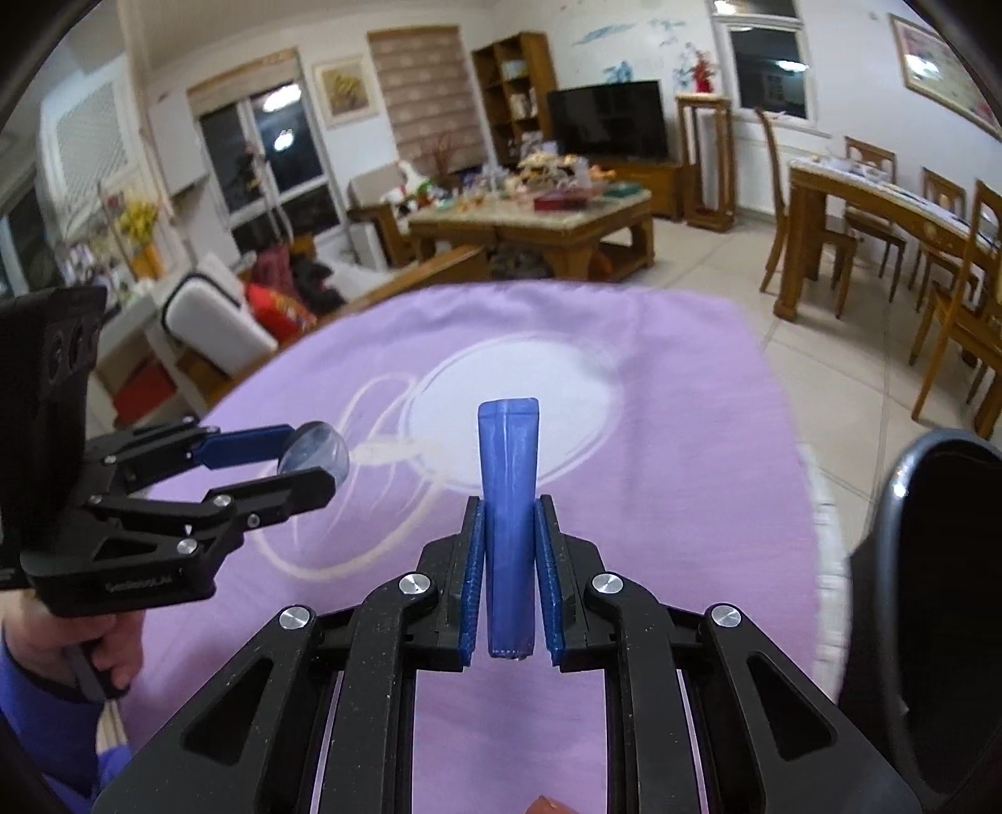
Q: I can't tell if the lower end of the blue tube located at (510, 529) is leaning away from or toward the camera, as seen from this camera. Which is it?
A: toward the camera
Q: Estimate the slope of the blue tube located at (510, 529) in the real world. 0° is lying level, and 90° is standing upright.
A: 14 deg
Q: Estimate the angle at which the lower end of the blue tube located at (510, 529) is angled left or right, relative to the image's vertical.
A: left by 1 deg
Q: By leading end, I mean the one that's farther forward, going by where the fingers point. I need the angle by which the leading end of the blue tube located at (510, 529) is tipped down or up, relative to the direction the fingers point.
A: up by 43 deg
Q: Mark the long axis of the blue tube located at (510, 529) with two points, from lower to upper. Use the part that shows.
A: (509, 658) and (511, 398)
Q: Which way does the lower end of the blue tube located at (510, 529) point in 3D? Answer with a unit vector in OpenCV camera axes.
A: x=-0.02, y=0.83, z=-0.56
